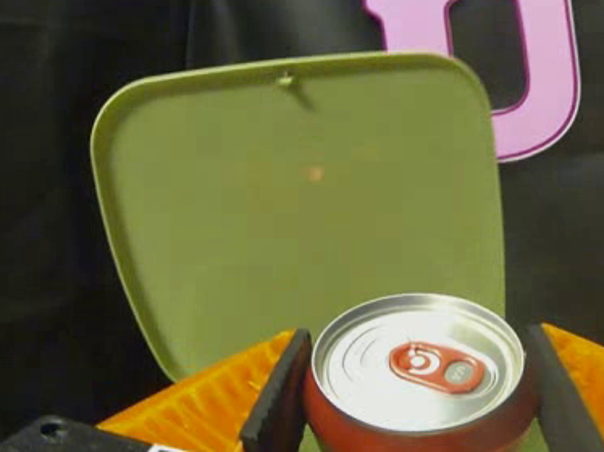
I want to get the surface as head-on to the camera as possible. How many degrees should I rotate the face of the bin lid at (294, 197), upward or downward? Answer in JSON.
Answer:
{"turn": "up", "degrees": 17}
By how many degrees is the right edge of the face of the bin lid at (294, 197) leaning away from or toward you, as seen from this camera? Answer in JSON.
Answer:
{"direction": "away", "degrees": 2}
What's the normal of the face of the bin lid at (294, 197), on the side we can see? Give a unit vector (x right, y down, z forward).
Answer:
x=0.05, y=0.35, z=-0.94
